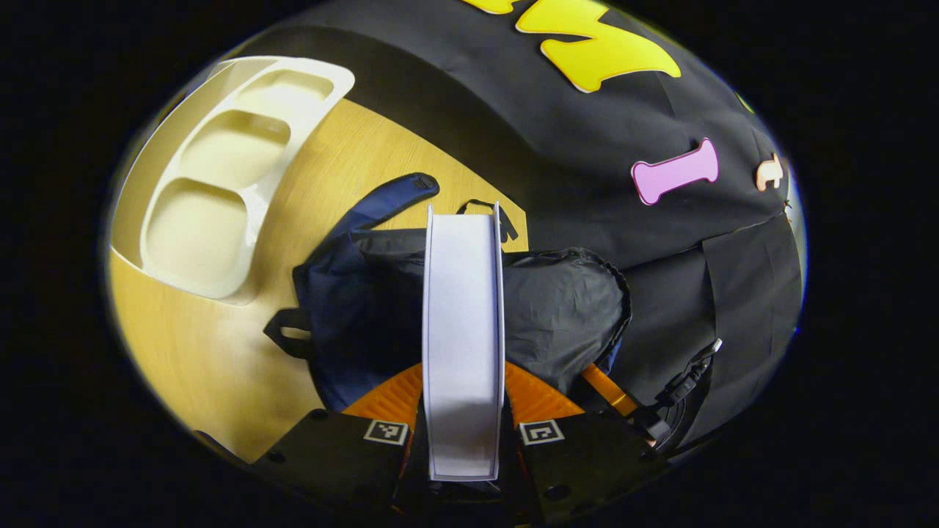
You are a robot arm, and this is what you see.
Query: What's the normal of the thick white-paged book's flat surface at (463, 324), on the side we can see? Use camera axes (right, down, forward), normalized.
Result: (0.01, -0.31, -0.95)
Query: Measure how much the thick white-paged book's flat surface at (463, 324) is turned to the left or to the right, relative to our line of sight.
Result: 1 deg to the left
